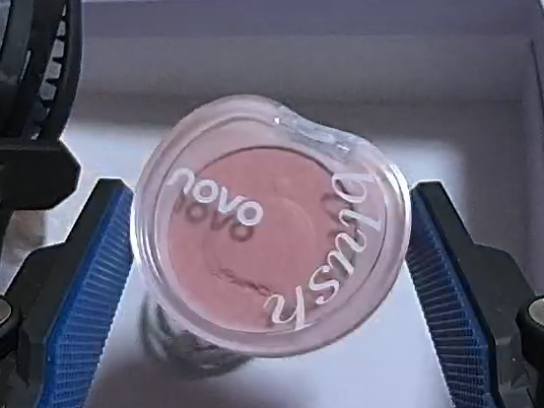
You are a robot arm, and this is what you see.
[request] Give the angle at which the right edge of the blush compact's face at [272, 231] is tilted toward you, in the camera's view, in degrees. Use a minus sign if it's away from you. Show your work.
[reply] Normal (right, down, forward): (-0.17, -0.31, -0.93)
Result: 10
